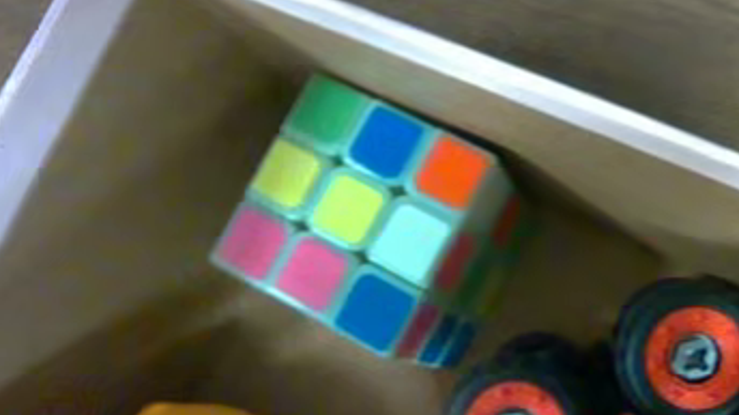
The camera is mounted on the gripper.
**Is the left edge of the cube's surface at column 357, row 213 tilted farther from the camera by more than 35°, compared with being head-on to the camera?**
No

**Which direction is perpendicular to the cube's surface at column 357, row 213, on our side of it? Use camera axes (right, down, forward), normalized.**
x=-0.39, y=-0.25, z=-0.89

